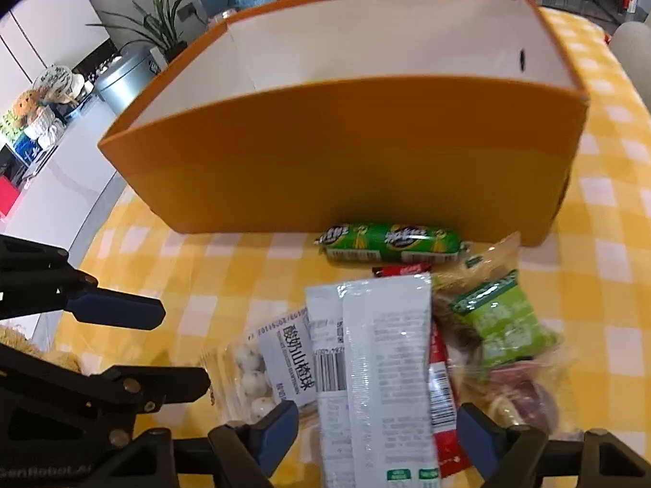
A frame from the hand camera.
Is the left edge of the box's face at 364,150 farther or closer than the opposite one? farther
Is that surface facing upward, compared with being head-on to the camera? no
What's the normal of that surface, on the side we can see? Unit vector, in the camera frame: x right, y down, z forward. x=-0.24, y=0.81, z=-0.54
